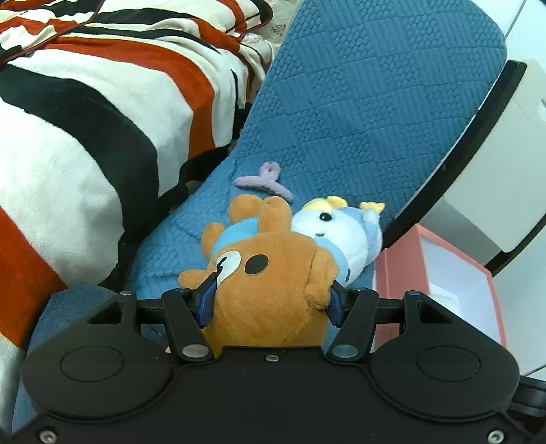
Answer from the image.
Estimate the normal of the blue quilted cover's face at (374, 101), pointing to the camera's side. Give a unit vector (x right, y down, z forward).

[-0.34, 0.56, -0.76]

